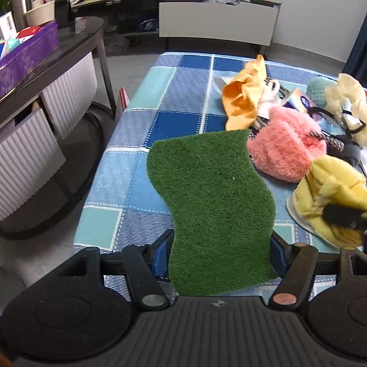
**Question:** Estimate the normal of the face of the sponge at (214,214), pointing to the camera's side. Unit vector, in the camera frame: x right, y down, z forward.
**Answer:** (-0.01, -0.11, -0.99)

